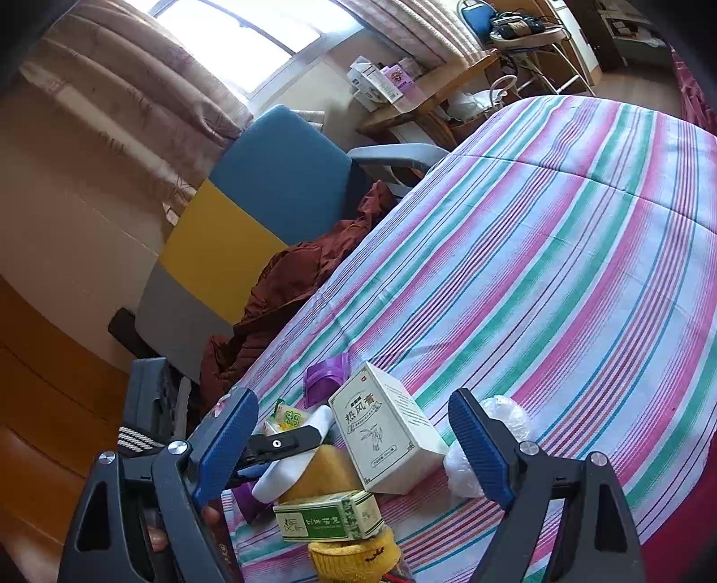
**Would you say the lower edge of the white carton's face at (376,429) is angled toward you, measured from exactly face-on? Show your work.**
Normal (right, down, forward): (-0.66, -0.55, -0.51)
Result: yes

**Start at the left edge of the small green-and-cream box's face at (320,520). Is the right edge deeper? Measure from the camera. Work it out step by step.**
Normal (right, down, forward): (-0.44, -0.42, -0.79)
Result: no

